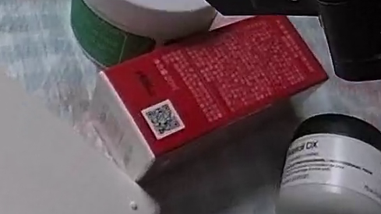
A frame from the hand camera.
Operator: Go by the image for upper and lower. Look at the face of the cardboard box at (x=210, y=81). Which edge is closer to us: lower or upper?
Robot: Lower.
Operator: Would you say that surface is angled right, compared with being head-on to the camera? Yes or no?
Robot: Yes.
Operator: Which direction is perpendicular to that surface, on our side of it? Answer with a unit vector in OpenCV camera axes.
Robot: [0.32, -0.42, -0.85]
